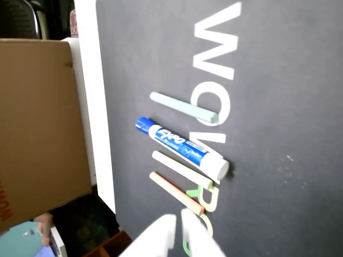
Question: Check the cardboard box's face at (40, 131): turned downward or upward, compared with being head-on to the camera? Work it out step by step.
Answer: Normal (right, down, forward): x=0.65, y=0.28, z=-0.71
Result: Down.

